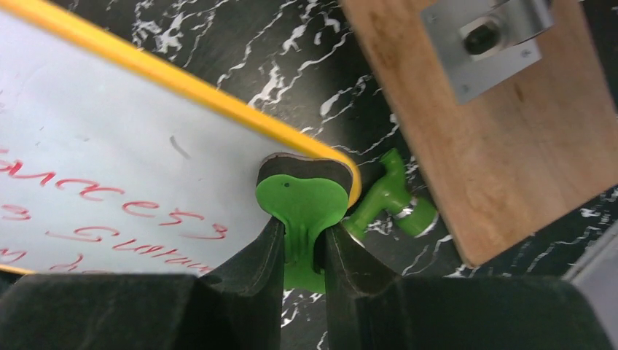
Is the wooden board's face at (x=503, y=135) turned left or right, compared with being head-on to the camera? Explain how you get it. Normal (right, down, forward): [0.12, 0.12, -0.99]
Result: right
